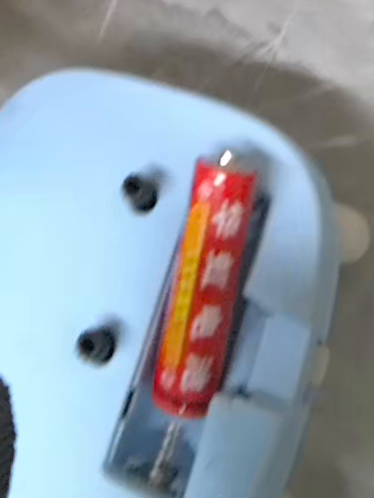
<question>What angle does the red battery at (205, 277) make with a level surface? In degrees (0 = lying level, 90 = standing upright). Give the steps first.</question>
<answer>Ends: upper (230, 151); lower (177, 419)
Axis, lower to upper (right, down, forward): x=0.21, y=-0.95, z=-0.21
Up: x=-0.26, y=-0.14, z=-0.96
Result: 16°</answer>
